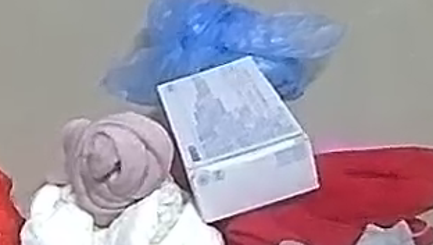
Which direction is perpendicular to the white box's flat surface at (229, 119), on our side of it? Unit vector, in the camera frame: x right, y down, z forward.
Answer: [-0.22, -0.86, -0.46]
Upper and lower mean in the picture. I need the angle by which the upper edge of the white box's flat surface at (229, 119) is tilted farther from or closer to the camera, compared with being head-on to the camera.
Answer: 62° farther
